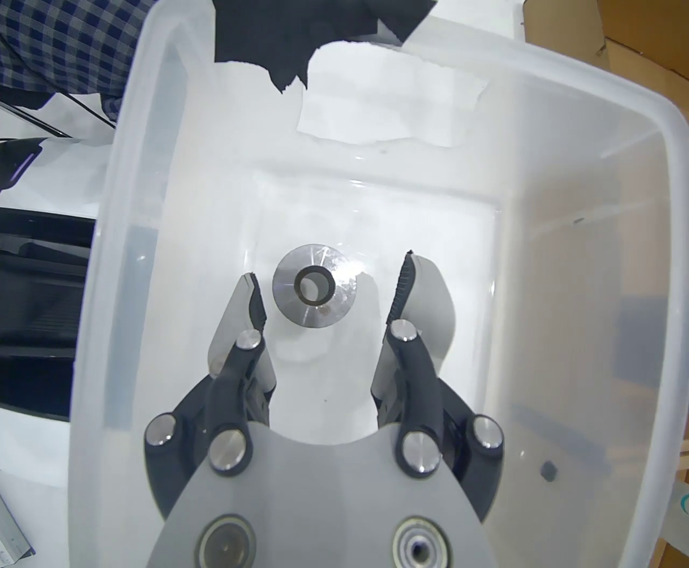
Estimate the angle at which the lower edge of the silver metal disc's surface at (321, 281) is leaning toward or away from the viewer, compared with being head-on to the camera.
1° toward
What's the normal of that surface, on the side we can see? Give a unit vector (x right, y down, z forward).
(0.12, 0.00, -0.99)
